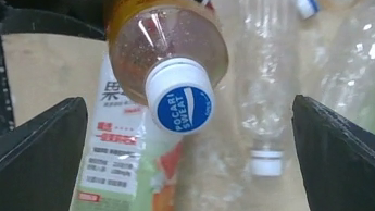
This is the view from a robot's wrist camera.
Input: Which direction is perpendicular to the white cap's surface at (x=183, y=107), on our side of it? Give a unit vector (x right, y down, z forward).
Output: (0.15, 0.51, -0.85)
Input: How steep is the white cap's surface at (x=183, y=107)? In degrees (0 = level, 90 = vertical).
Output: 48°
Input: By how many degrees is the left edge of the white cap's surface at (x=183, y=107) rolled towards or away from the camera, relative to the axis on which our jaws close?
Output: 9° towards the camera
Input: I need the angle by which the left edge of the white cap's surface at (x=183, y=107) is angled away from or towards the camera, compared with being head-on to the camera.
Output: 9° towards the camera
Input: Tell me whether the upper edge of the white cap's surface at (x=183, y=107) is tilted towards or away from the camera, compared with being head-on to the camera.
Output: towards the camera
